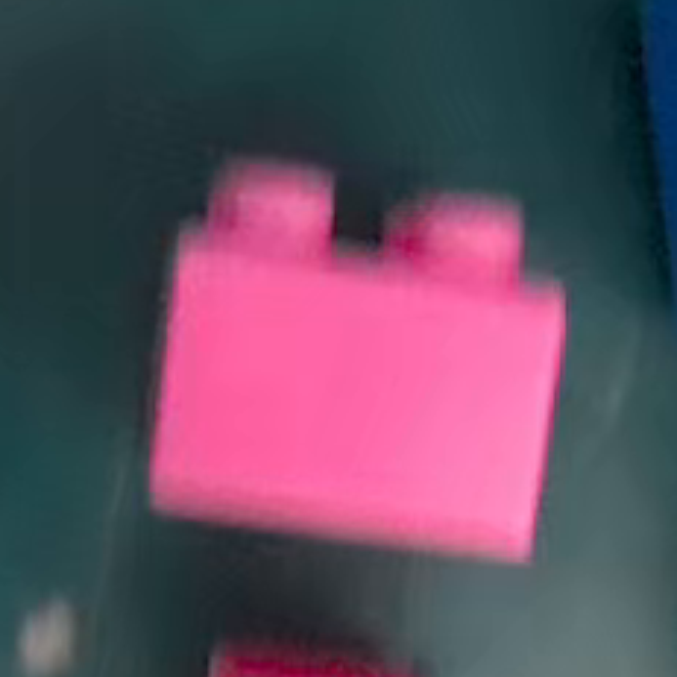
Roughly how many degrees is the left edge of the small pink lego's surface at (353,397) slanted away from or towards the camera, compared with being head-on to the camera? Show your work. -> Normal (right, down, forward): x=0.06, y=0.09, z=-0.99
Result: towards the camera by 4°
